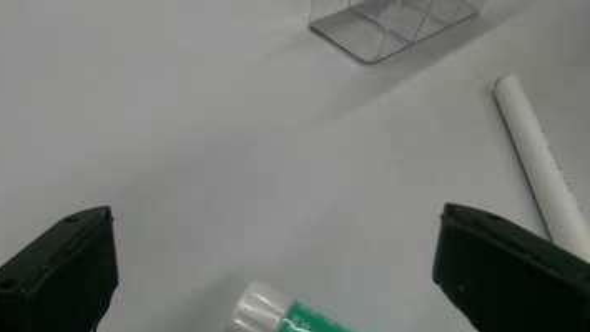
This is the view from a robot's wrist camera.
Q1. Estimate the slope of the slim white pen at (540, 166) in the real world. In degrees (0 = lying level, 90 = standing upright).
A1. 0 degrees

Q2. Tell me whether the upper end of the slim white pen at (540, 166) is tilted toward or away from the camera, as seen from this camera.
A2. Away from the camera

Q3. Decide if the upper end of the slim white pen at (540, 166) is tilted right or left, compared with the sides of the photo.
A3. Left

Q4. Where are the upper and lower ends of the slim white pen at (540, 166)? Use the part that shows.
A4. (503, 76) and (580, 262)

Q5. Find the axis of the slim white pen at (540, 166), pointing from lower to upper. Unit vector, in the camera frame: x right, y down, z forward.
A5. x=0.07, y=-0.75, z=0.65

